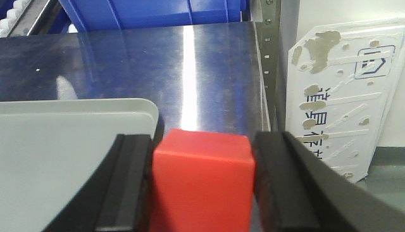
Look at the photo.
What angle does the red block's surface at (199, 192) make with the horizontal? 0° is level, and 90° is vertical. 61 degrees
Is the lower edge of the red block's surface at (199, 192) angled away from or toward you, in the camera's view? Away from me
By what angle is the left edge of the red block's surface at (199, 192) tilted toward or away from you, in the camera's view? 3 degrees away from me
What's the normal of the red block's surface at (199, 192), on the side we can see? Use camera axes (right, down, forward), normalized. (-0.03, 0.32, -0.95)
